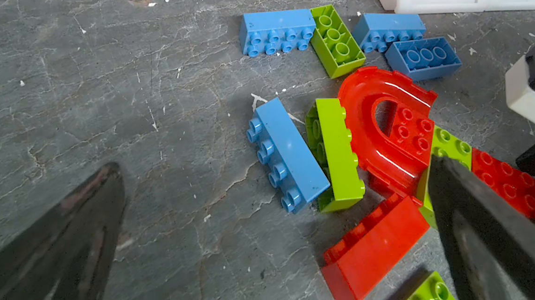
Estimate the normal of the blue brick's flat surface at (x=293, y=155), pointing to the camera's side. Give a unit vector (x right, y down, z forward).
(0.18, -0.34, -0.92)
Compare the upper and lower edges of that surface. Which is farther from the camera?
the upper edge
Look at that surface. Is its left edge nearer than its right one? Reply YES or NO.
YES
